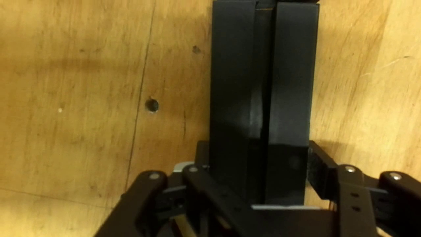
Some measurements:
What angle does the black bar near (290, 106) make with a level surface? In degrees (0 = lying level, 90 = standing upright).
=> 1 degree
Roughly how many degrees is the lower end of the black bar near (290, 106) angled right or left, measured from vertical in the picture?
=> Left by 4 degrees
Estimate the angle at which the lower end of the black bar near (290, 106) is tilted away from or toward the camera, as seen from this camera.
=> Away by 5 degrees
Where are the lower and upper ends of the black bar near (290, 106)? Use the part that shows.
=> (284, 206) and (297, 1)
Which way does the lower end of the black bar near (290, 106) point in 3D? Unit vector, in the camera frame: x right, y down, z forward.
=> x=-0.02, y=0.99, z=0.13
